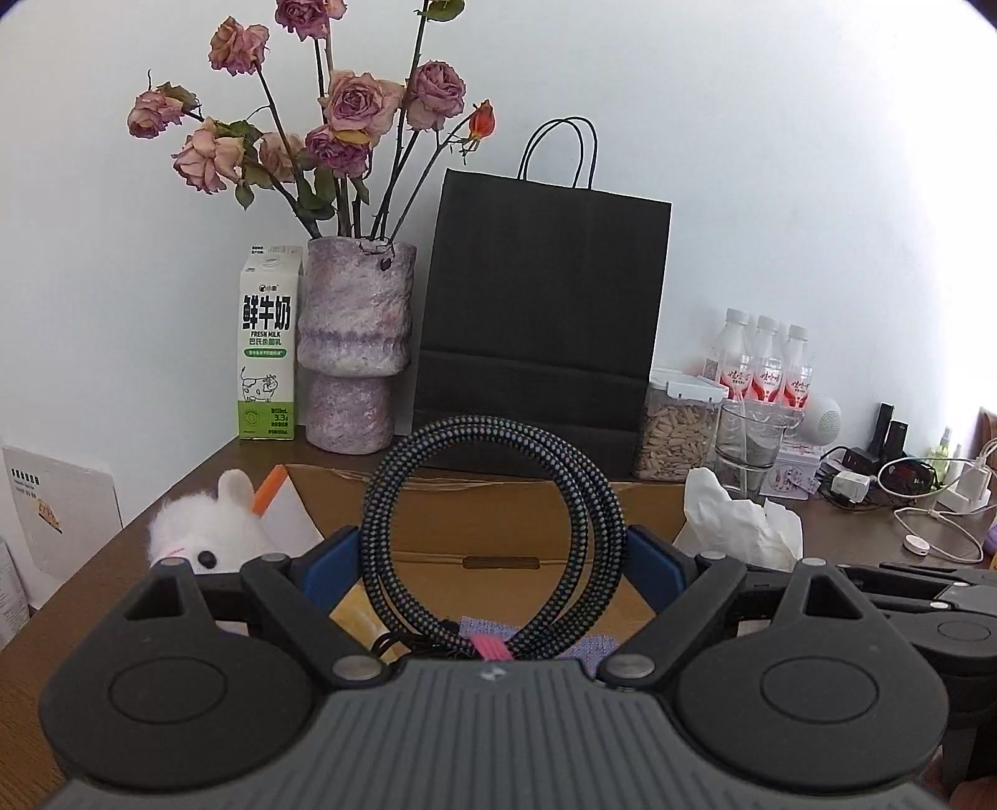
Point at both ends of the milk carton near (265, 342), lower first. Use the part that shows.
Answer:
(267, 439) and (270, 245)
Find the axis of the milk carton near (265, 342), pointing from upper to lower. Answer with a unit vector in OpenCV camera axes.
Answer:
[-0.10, 0.97, 0.23]
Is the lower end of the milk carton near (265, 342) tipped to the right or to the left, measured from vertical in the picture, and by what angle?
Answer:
to the left by 1 degree
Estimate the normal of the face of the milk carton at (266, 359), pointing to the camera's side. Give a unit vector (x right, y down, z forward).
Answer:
[0.30, 0.25, -0.92]
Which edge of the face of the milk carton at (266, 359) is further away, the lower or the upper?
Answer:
the lower edge
